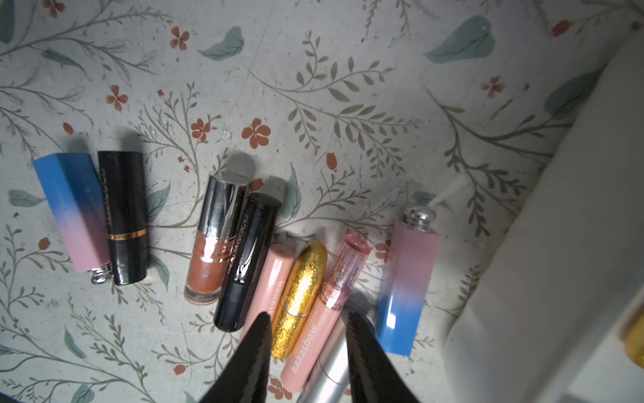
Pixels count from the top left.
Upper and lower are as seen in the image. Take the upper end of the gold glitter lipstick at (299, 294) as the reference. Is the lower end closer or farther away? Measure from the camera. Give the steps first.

Ends: lower (275, 358); upper (318, 240)
Axis, upper to lower (right, down, forward): x=-0.34, y=0.92, z=0.19
Result: farther away

